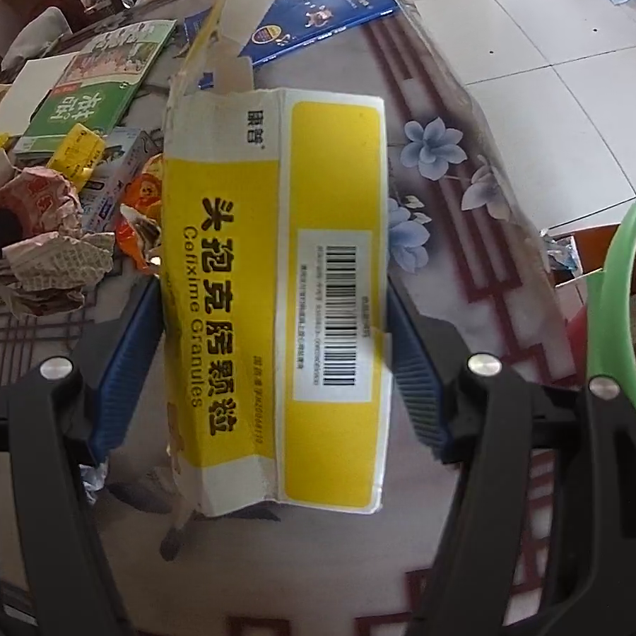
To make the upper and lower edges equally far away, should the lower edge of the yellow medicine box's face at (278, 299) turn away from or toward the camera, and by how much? Turn it toward the camera by 7 degrees.
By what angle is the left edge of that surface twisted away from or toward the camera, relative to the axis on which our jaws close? Away by 1 degree.
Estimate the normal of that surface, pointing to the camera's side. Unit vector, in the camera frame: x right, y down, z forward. x=0.10, y=0.17, z=-0.98
